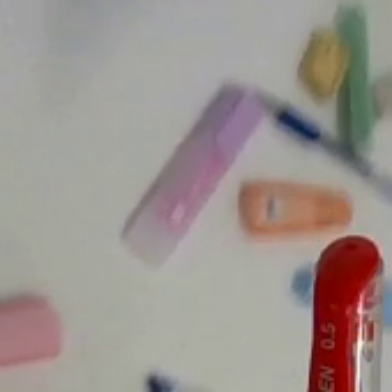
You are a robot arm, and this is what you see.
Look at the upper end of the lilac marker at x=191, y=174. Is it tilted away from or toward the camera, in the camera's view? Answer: Away
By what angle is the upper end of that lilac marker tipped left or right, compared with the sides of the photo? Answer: Right by 35°
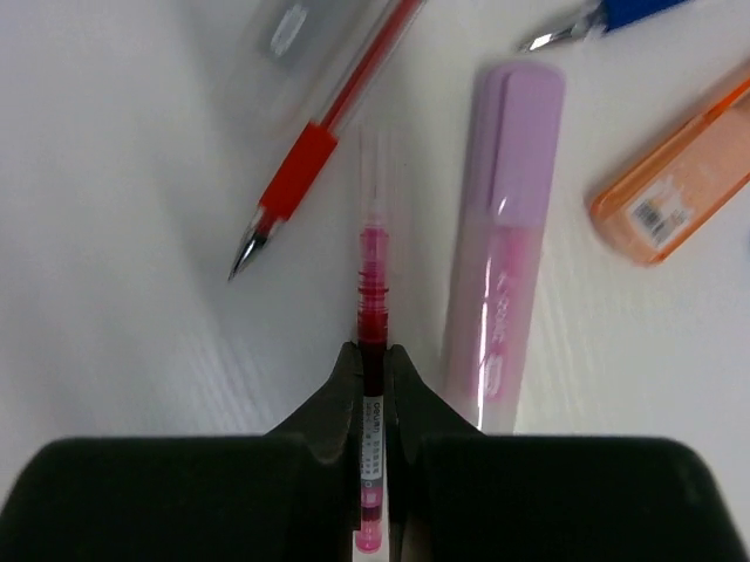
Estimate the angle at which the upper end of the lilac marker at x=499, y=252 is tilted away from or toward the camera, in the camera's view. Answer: Toward by 7°
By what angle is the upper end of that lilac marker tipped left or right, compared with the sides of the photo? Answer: Right by 7°
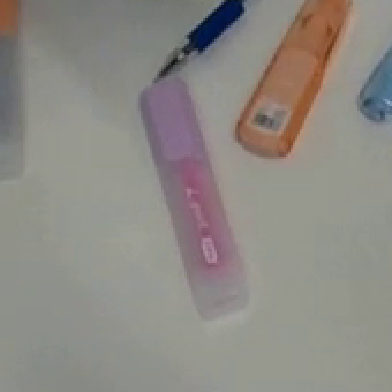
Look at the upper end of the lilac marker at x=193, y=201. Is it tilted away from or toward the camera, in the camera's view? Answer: Away
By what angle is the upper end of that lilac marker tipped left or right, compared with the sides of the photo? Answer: Left by 17°
